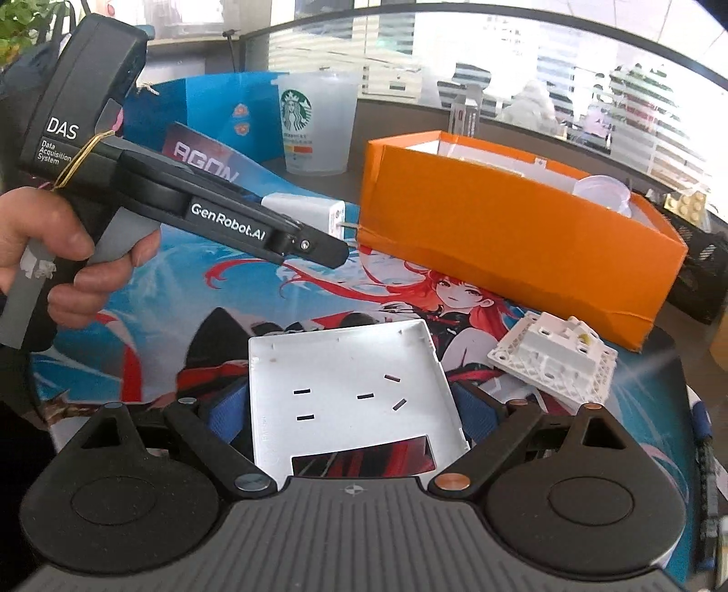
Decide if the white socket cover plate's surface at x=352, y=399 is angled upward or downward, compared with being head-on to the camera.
upward
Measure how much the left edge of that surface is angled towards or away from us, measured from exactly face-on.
towards us by 4°
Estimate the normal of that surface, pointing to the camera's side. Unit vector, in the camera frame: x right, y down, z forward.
x=0.08, y=-0.66, z=-0.75
